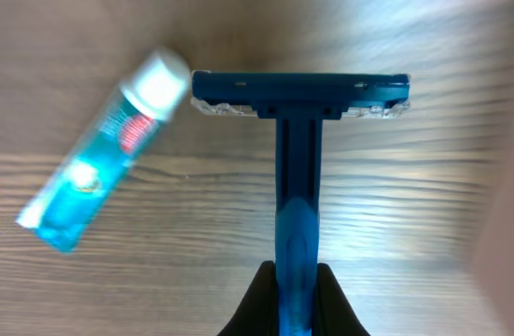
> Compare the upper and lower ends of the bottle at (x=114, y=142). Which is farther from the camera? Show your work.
Ends: lower (x=37, y=242); upper (x=179, y=56)
Axis, upper to lower (right, down, forward): x=-0.65, y=0.62, z=0.43
Result: The lower end
